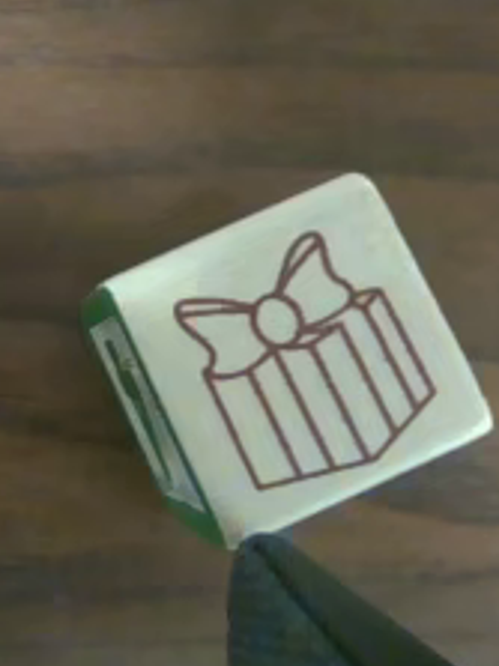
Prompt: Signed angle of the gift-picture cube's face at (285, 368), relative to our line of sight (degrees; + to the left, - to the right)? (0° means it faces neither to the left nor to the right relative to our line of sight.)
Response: -16

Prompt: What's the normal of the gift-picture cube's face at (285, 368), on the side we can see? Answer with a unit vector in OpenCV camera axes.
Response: x=0.25, y=-0.08, z=-0.96

